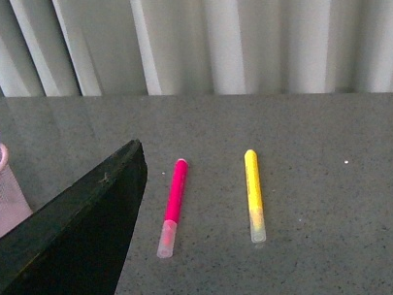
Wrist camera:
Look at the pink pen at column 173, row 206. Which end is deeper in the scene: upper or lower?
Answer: Upper.
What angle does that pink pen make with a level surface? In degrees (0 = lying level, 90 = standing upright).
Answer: 2 degrees.
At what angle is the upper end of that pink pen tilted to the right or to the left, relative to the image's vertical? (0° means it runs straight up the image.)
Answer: 11 degrees right.
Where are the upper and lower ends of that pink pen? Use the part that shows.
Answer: column 183, row 158 and column 163, row 258
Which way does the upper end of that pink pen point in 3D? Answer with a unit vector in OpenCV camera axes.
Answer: [0.09, -0.66, 0.74]
